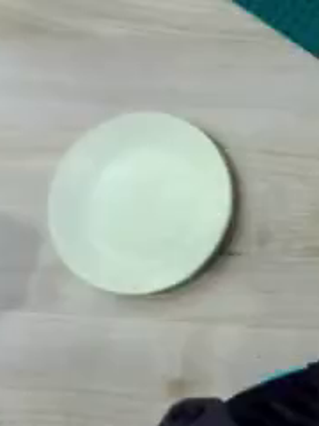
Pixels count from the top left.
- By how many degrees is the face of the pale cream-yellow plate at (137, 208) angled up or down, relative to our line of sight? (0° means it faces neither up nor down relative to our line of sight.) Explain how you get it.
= Normal (right, down, forward): (-0.54, -0.24, -0.81)
Result: 17 deg up.
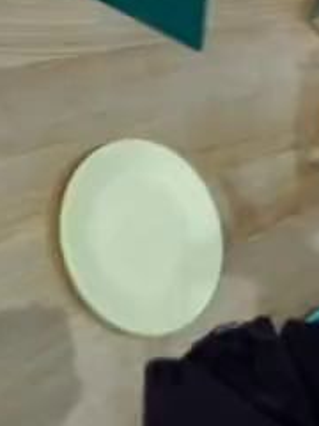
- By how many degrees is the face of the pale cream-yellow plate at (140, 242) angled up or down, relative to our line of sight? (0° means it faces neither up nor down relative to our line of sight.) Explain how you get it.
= Normal (right, down, forward): (0.59, -0.20, -0.78)
Result: 11 deg up.
